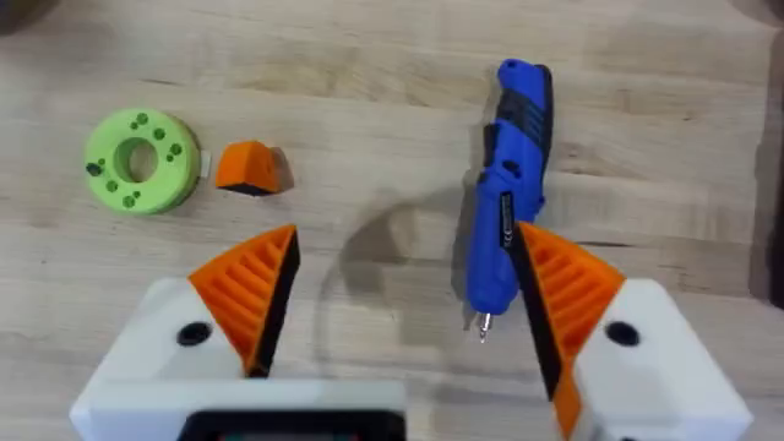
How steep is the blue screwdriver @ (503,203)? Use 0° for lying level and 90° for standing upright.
2 deg
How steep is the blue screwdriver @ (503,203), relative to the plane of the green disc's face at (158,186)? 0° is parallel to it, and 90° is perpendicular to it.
2 deg
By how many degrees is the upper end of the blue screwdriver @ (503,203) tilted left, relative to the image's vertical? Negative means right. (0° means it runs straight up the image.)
-12
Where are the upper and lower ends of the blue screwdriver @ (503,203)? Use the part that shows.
(533,61) and (474,340)
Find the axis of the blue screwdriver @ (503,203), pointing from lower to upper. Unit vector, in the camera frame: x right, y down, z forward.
[0.22, -0.97, 0.05]
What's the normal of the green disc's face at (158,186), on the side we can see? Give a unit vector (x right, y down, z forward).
[-0.03, -0.02, -1.00]
